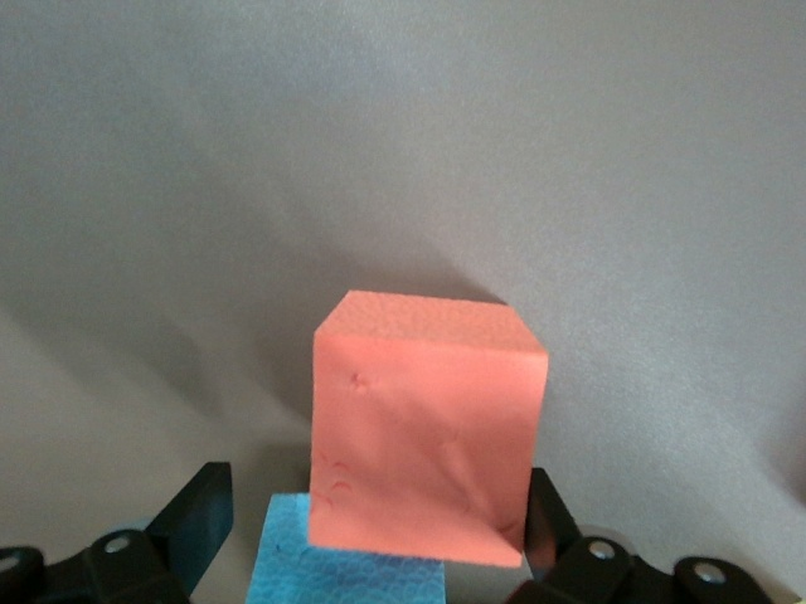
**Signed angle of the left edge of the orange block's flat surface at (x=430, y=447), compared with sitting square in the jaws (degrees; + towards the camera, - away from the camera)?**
-2

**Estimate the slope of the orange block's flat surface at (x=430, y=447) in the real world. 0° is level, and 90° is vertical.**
1°.

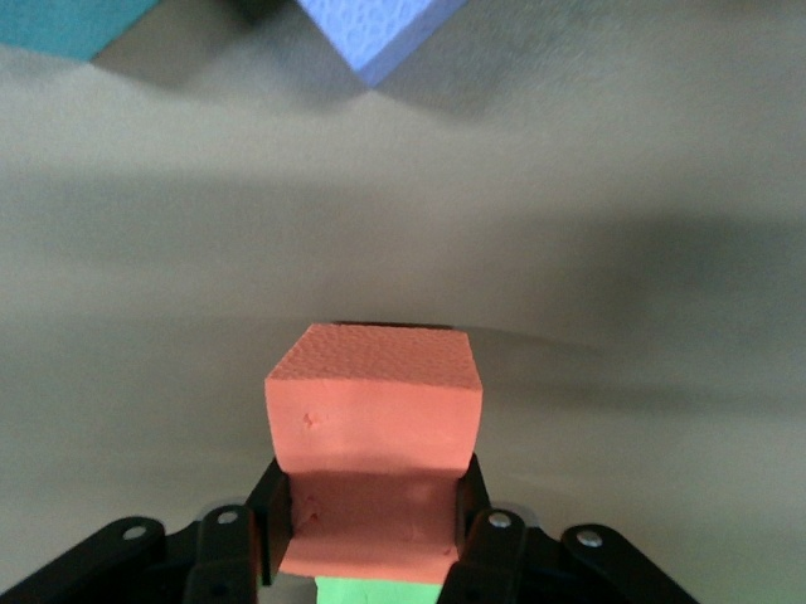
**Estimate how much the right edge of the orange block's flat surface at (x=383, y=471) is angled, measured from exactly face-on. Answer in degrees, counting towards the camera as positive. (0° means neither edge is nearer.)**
6

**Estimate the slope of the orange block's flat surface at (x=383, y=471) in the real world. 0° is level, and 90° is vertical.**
4°.

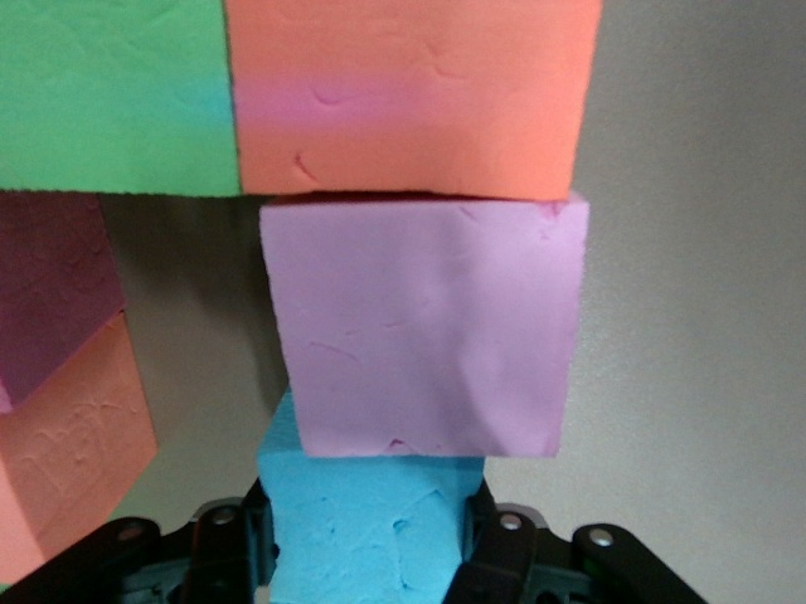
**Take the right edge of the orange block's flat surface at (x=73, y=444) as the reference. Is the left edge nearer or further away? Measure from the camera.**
Nearer.

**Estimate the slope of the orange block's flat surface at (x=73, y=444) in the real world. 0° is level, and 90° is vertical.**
88°.

